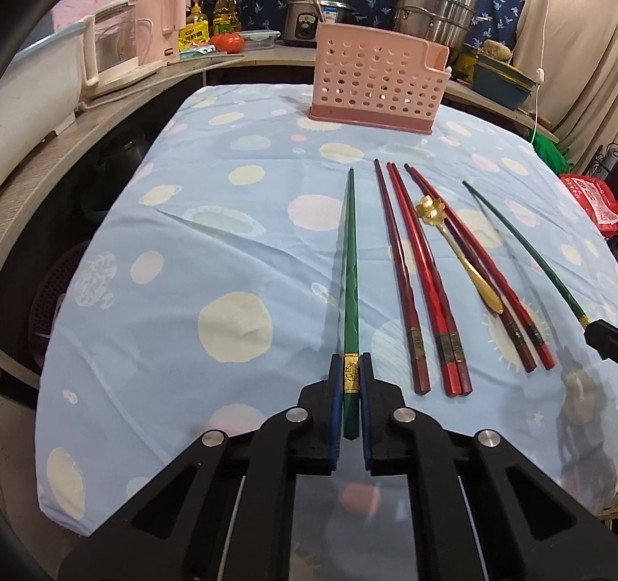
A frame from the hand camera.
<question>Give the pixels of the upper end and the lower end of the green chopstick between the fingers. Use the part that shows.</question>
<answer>[350, 168] and [351, 439]</answer>
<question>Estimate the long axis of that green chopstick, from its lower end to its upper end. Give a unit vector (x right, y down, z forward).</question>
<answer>x=0.10, y=-0.75, z=0.66</answer>
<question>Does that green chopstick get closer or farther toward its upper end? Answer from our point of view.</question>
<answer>farther</answer>
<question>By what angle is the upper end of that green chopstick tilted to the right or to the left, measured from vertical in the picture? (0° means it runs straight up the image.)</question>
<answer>0 degrees</answer>
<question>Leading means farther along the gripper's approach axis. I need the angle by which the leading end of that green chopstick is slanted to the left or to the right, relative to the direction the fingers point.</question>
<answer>0 degrees</answer>
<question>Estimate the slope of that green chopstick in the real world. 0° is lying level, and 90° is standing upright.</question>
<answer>8 degrees</answer>
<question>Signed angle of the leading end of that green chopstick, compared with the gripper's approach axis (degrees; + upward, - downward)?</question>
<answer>33</answer>
